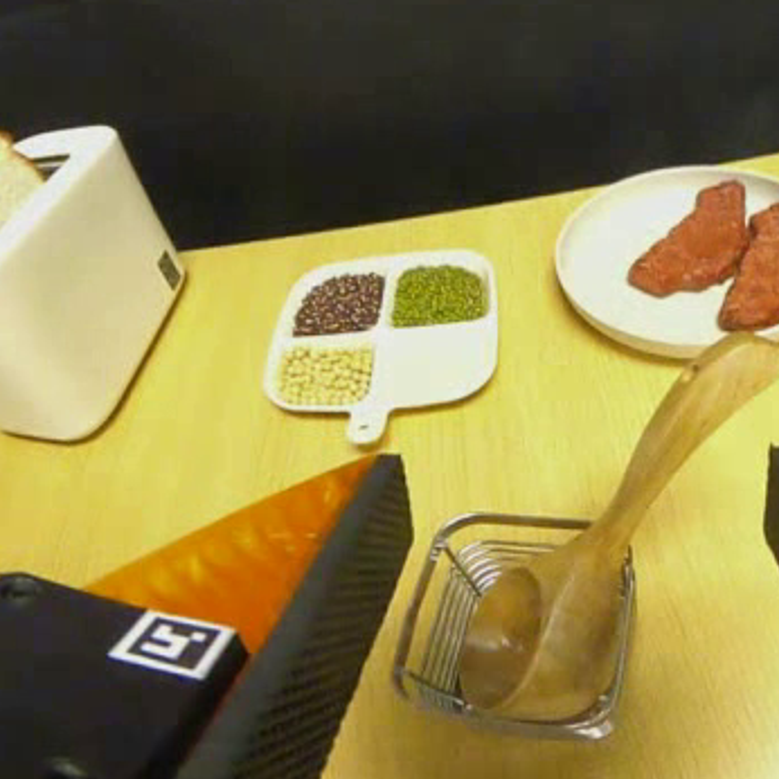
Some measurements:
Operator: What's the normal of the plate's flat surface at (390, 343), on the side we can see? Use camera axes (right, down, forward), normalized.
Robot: (-0.27, -0.63, -0.73)
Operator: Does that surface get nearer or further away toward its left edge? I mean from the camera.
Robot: Further away.
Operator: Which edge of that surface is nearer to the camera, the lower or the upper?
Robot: Lower.
